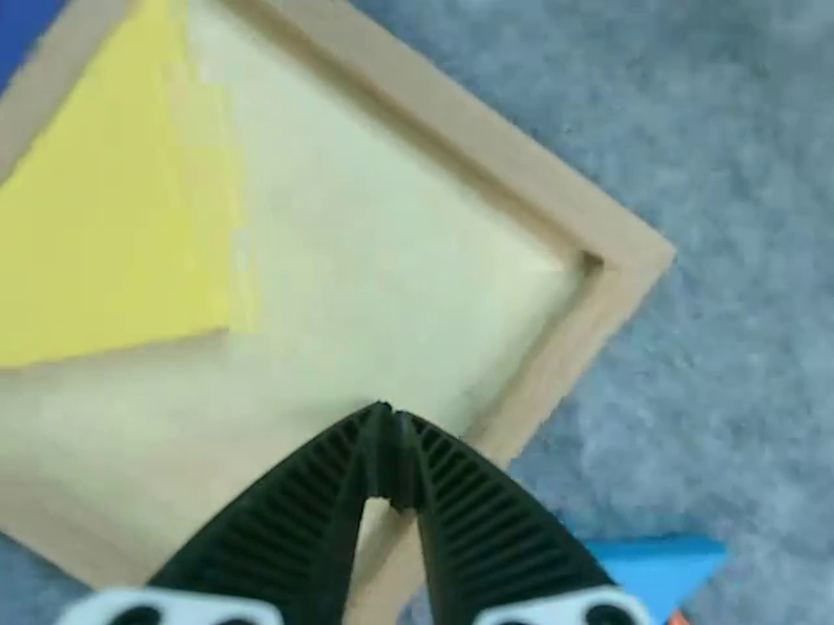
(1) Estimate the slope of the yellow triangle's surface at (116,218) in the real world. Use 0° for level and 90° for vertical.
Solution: 2 degrees
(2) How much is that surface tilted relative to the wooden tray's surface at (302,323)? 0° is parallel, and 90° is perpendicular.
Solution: 4 degrees
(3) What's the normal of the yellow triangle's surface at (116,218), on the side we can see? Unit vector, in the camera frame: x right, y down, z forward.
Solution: x=0.06, y=0.09, z=-0.99
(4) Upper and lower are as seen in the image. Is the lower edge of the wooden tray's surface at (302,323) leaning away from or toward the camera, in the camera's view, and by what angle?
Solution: 7 degrees away from the camera
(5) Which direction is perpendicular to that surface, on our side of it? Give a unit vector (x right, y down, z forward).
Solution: x=-0.01, y=0.10, z=-1.00
